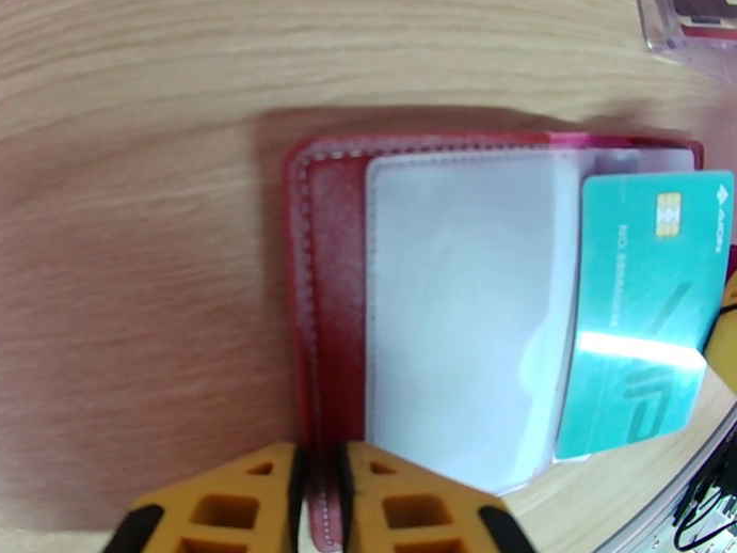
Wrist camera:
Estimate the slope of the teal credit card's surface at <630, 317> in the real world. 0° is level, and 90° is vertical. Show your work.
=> Normal (right, down, forward): x=-0.01, y=0.35, z=-0.94
Up: x=0.39, y=0.27, z=-0.88
Result: 24°
